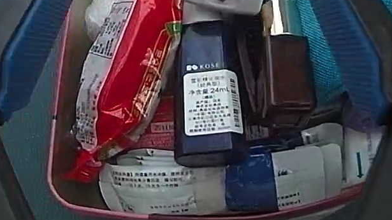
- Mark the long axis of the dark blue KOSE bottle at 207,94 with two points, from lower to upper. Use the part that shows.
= 206,167 and 207,19
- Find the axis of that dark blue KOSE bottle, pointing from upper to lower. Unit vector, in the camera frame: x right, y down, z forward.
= (-0.02, 0.91, -0.42)
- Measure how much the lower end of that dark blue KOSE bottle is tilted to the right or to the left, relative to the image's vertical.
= 1 degree left
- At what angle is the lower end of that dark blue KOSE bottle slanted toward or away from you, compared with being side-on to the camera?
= 28 degrees toward
